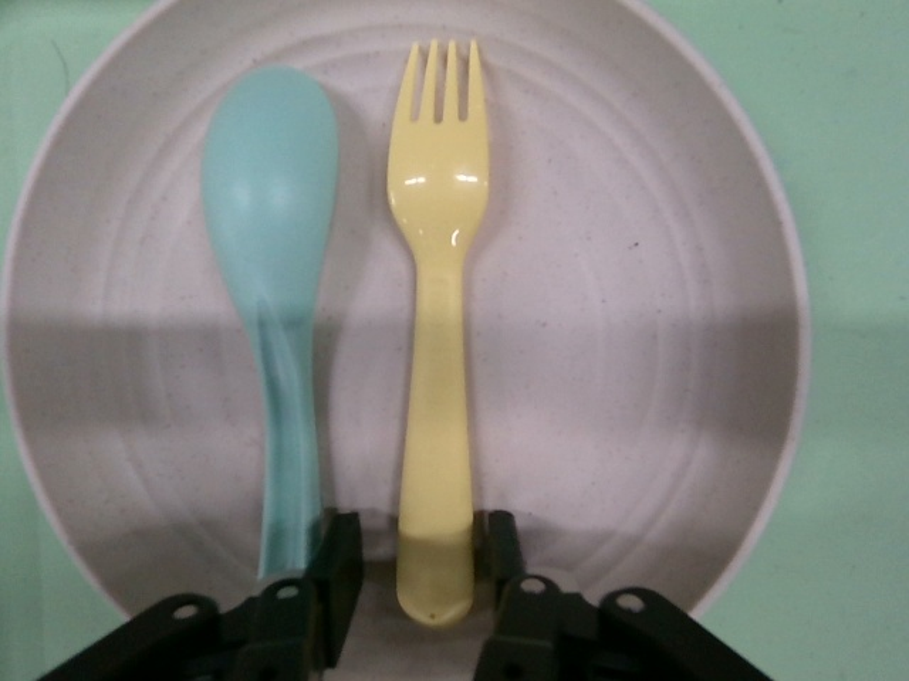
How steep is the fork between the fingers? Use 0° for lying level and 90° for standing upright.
2 degrees
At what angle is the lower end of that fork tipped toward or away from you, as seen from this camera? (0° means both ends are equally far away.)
3 degrees away
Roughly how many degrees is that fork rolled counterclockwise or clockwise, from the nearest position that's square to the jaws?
1 degree CW
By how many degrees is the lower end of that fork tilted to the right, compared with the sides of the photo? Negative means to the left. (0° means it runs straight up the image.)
-1
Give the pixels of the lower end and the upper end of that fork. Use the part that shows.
<435, 626> and <440, 39>
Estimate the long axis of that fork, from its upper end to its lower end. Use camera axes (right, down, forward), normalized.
(-0.01, 1.00, 0.05)
